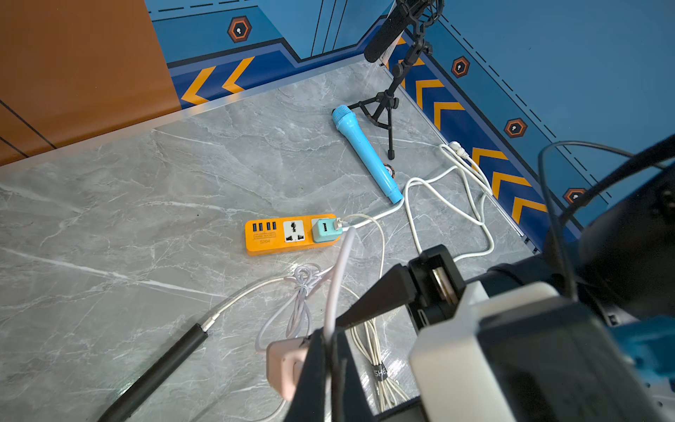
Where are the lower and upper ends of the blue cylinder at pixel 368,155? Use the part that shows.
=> 398,201 and 337,107
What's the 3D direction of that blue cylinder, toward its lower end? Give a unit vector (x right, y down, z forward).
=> x=0.55, y=0.83, z=-0.07
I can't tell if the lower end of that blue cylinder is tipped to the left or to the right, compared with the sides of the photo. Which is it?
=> To the right.
